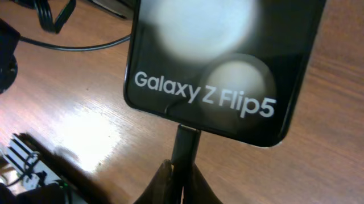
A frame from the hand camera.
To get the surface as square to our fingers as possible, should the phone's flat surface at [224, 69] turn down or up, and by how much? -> turn it 23° down
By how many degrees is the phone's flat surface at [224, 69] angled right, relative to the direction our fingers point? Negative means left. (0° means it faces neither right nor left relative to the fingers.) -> -22
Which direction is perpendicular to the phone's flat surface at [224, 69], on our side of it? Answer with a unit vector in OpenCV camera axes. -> (-0.34, 0.02, -0.94)
